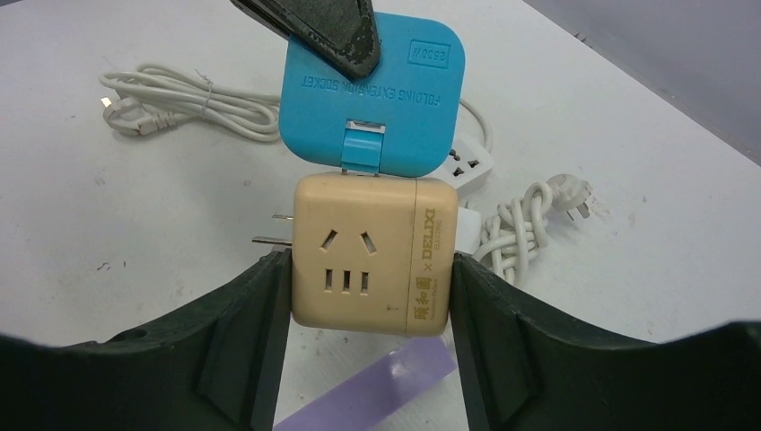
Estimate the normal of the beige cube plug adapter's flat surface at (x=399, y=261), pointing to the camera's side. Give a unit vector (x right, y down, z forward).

x=-0.07, y=0.02, z=-1.00

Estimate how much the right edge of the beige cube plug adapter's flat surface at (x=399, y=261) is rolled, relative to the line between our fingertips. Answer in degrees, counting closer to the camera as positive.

5

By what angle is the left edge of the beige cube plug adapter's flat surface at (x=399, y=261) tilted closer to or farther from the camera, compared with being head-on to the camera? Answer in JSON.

{"direction": "farther", "degrees": 1}

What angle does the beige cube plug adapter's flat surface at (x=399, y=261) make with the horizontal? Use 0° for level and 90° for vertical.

32°

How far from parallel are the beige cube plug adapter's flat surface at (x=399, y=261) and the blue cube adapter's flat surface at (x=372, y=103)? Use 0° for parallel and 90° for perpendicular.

6°

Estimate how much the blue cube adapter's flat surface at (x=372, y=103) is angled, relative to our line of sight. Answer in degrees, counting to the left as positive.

2

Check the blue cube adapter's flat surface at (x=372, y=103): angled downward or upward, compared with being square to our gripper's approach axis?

up

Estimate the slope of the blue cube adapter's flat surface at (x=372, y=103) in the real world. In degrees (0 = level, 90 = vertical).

36°

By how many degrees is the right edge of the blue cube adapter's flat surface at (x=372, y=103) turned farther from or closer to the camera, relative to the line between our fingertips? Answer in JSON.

{"direction": "closer", "degrees": 1}

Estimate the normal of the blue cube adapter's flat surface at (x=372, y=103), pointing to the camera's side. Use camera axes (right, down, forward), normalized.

x=-0.01, y=0.11, z=-0.99

